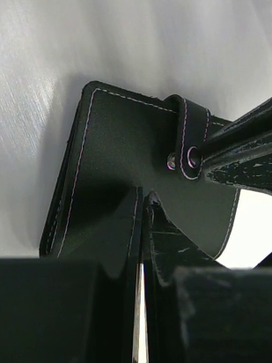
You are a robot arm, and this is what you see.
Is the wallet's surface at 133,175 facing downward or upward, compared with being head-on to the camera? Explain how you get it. Normal (right, down, forward): [0.53, 0.24, -0.81]
Result: down
